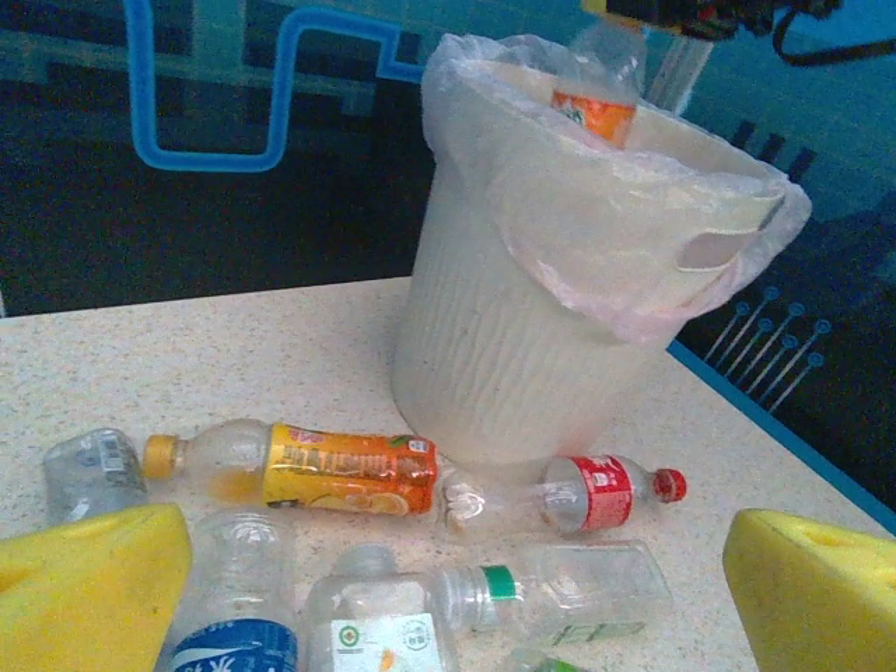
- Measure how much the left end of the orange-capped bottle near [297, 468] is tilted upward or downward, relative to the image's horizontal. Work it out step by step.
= Ends: left [144, 449]; right [435, 484]
Result: Up by 7 deg.
